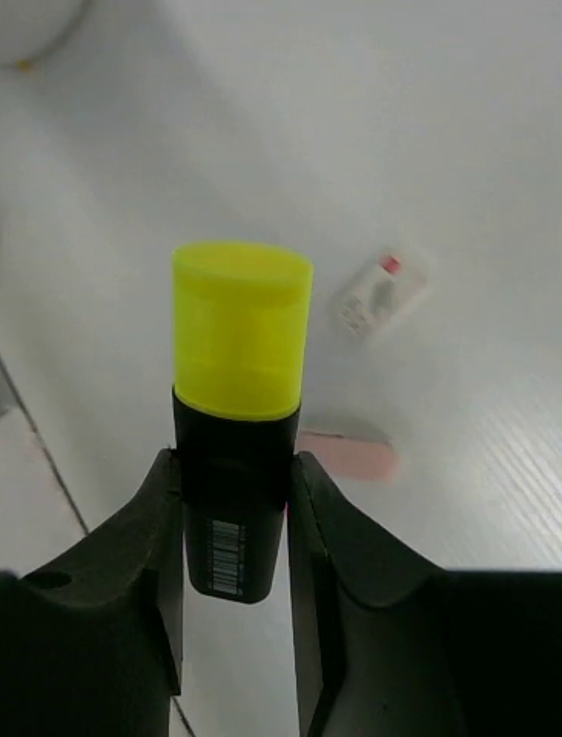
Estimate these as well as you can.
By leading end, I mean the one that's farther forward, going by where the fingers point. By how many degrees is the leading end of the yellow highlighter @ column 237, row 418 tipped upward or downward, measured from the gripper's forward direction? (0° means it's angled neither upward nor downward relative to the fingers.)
72° upward
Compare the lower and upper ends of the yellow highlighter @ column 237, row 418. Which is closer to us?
The upper end
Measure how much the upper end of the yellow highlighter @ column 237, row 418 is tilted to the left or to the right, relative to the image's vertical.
2° to the right
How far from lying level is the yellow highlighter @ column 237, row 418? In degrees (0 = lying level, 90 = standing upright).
32°
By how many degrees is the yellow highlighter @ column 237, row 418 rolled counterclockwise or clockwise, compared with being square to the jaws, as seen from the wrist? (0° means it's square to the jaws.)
3° clockwise
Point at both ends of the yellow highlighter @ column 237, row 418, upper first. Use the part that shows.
column 244, row 242 and column 231, row 602
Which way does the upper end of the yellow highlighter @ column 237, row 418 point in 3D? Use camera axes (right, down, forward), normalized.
x=0.07, y=-0.86, z=-0.50
